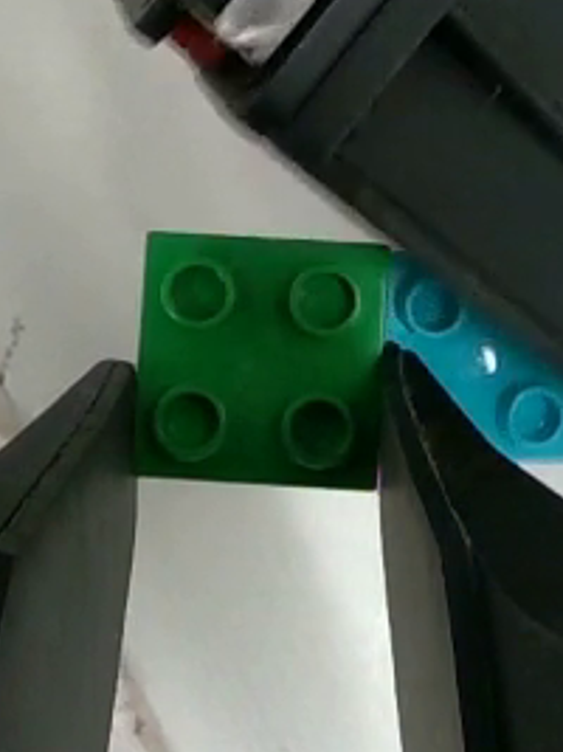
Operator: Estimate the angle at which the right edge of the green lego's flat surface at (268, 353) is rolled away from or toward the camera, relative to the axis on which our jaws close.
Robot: 0 deg
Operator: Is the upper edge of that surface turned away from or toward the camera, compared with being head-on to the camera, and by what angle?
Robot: 0 deg
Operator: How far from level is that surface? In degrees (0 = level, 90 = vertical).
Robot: 9 deg
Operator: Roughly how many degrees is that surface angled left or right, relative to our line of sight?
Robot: left by 2 deg
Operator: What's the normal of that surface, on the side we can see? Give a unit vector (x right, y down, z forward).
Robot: (-0.03, 0.02, -1.00)
